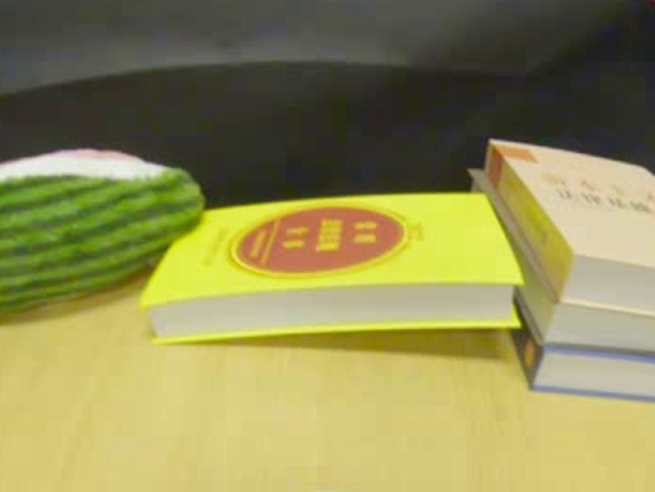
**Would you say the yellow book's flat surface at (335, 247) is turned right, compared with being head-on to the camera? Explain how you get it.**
Normal (right, down, forward): [-0.13, -0.88, -0.46]
Result: no

